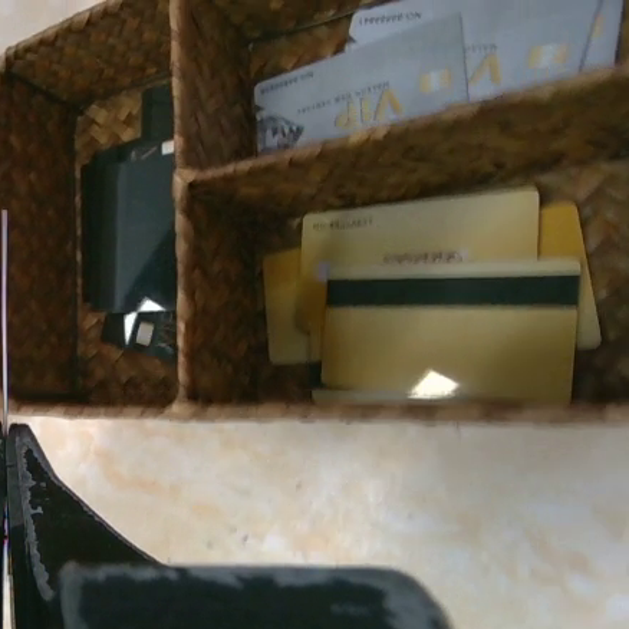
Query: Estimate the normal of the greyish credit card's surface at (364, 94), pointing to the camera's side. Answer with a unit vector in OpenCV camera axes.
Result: x=-0.30, y=-0.11, z=-0.95
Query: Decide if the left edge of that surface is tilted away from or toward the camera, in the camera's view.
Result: Away.
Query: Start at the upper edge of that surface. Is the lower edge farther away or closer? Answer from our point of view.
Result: Closer.
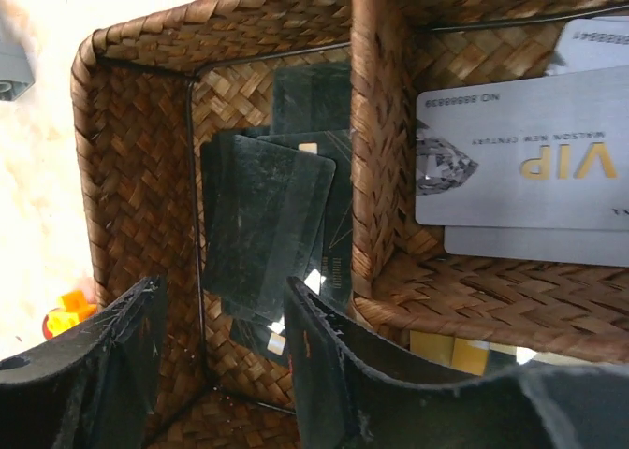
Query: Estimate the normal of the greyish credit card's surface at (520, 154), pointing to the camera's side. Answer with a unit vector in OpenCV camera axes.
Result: x=-0.34, y=0.15, z=-0.93
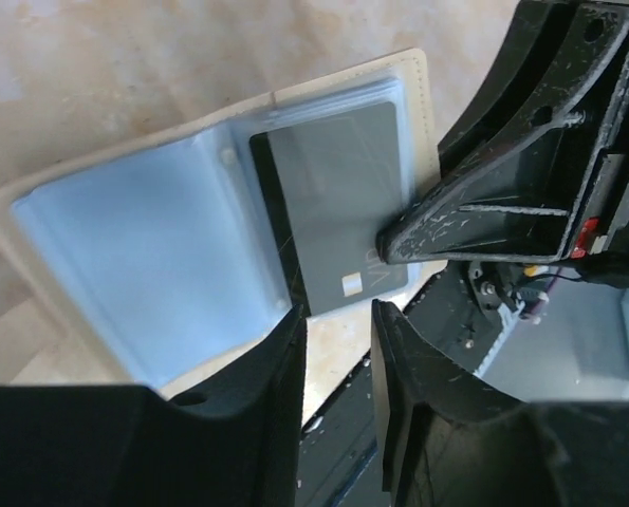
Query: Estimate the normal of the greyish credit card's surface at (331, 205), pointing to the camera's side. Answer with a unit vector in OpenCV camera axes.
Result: x=0.28, y=0.48, z=-0.83
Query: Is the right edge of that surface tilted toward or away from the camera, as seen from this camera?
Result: Away.
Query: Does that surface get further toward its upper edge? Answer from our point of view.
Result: No.
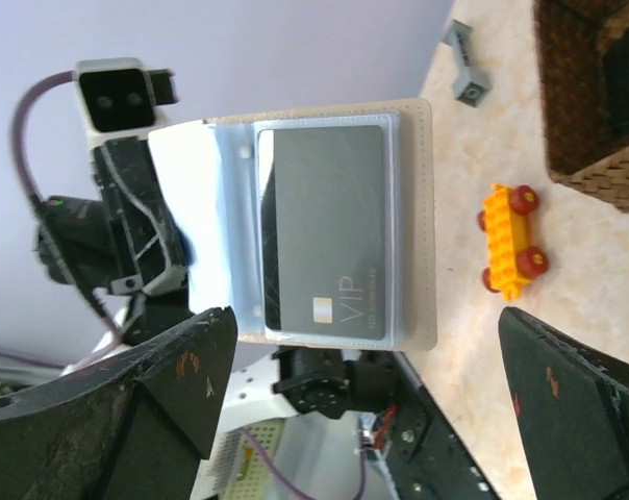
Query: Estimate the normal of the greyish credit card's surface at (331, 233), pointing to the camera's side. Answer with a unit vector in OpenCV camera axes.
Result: x=-0.41, y=0.17, z=-0.90
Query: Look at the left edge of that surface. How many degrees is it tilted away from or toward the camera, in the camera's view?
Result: Away by 22°.
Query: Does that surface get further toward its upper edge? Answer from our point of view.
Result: No.
